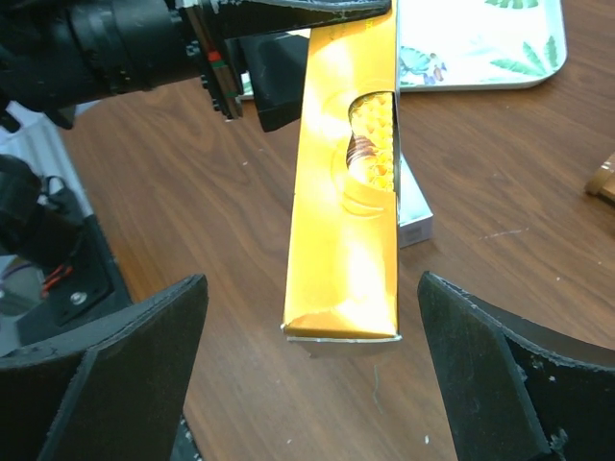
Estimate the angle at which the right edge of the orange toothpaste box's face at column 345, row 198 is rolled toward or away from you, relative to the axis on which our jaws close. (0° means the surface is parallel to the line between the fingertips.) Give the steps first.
Normal (right, down, forward): (-0.14, -0.37, -0.92)
Line between the fingertips: (1.00, 0.00, -0.02)
Result: toward me by 7°
